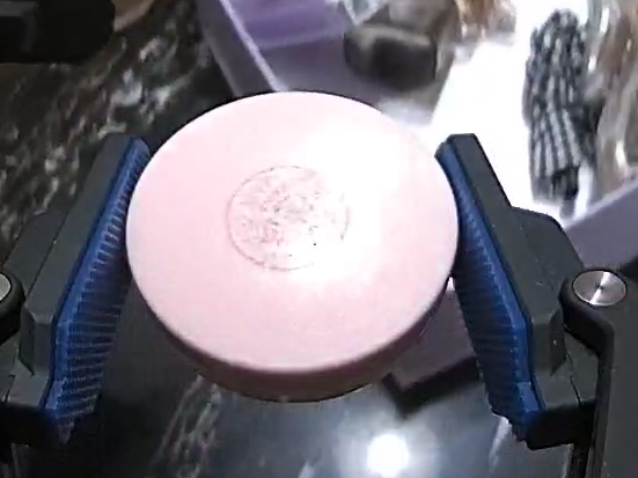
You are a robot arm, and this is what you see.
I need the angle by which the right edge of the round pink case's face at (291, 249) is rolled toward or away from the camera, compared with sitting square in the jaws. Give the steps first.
Normal (right, down, forward): x=-0.02, y=-0.44, z=-0.90
Line between the fingertips: x=1.00, y=-0.01, z=0.04
Result: toward the camera by 3°
